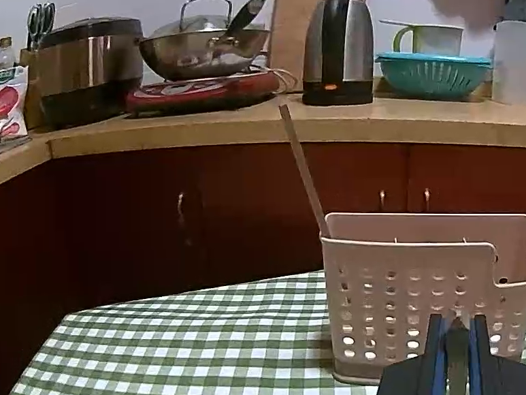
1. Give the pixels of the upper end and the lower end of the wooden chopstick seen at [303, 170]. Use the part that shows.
[282, 103] and [327, 237]
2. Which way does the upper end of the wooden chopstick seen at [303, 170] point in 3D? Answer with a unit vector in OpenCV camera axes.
[-0.37, -0.87, -0.33]
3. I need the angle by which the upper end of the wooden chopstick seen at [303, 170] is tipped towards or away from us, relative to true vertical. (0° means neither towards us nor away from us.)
Towards by 5 deg.
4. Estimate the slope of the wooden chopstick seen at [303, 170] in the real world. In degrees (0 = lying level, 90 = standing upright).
73 deg.
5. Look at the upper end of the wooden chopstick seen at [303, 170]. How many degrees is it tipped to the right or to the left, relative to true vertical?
Left by 17 deg.
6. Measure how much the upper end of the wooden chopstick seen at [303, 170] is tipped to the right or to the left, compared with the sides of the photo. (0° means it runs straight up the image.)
Left by 19 deg.
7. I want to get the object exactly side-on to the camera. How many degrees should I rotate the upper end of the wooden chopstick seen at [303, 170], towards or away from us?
Turn it away from us by 19 deg.
